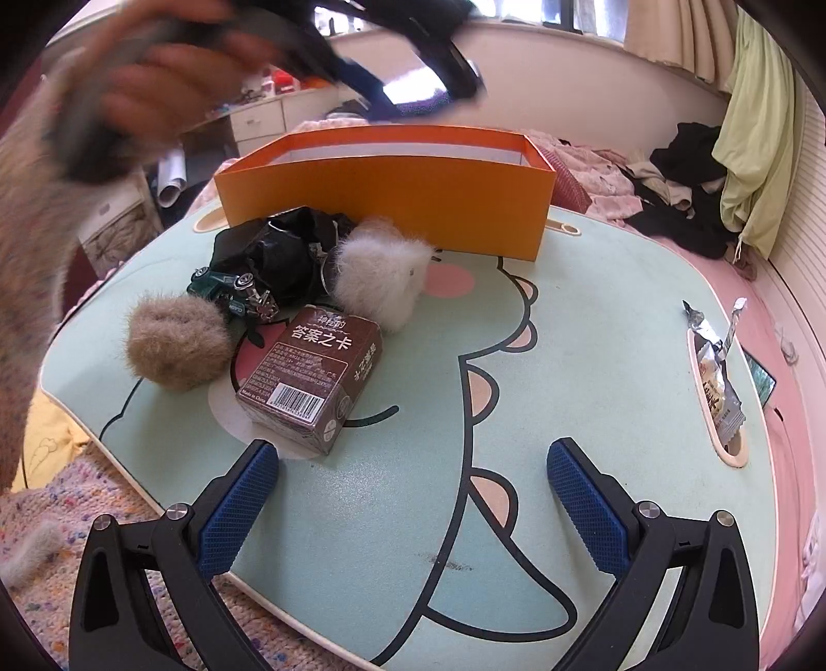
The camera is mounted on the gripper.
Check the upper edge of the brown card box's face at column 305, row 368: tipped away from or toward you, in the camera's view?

away from me

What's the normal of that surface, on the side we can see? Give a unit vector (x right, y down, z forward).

x=-0.02, y=-0.68, z=-0.73

